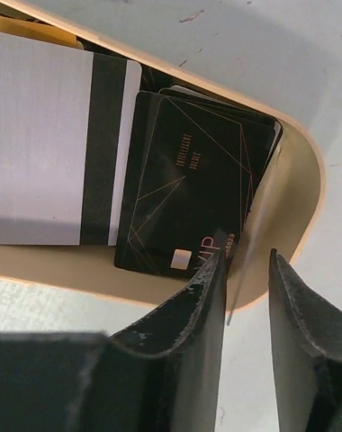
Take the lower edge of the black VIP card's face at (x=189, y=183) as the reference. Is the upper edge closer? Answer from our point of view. Yes.
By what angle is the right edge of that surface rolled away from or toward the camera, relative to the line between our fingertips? Away from the camera by 14 deg.
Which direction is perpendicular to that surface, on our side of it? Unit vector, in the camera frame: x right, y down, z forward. x=0.07, y=0.40, z=-0.92
